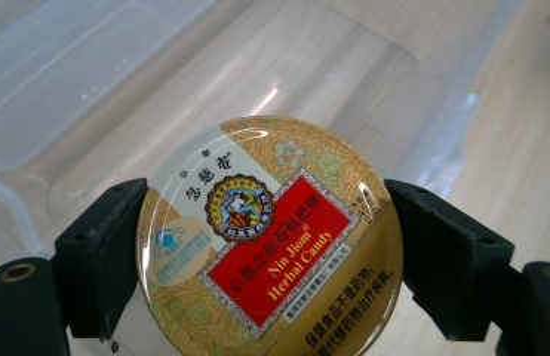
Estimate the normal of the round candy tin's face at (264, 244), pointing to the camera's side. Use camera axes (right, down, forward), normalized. x=0.15, y=-0.22, z=-0.97
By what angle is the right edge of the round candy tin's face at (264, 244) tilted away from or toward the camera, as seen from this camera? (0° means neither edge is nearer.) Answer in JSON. {"direction": "away", "degrees": 7}
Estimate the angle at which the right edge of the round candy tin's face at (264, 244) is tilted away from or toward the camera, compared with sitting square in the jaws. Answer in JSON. {"direction": "away", "degrees": 2}
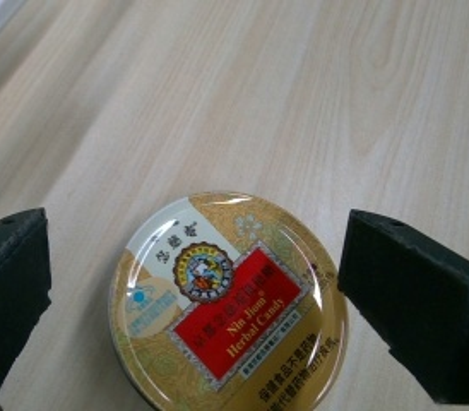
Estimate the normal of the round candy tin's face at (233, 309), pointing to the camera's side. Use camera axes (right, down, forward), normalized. x=0.25, y=-0.37, z=-0.89
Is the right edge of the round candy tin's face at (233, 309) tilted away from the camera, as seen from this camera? Yes.
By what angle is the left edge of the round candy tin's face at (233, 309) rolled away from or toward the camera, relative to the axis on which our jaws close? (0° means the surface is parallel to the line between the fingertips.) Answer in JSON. {"direction": "toward", "degrees": 4}
